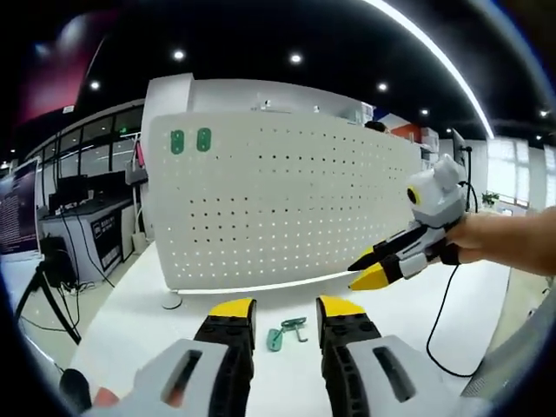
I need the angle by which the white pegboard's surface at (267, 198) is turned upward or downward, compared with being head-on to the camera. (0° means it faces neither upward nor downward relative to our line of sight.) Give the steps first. Normal (right, down, forward): [0.25, 0.20, -0.95]
Result: 9° downward
